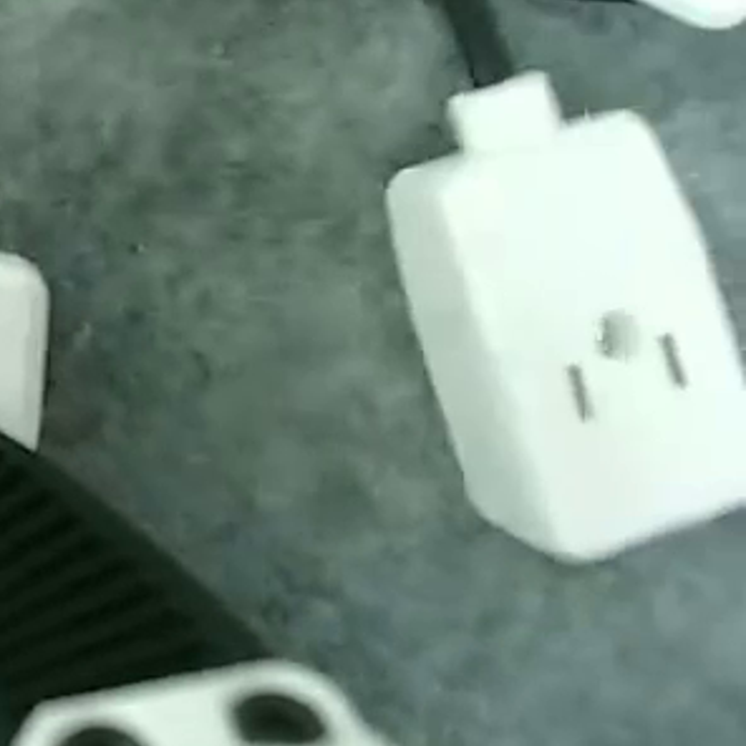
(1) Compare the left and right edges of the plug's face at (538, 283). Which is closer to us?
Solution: Left
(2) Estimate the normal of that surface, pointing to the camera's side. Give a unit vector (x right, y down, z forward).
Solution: x=0.33, y=0.09, z=-0.94
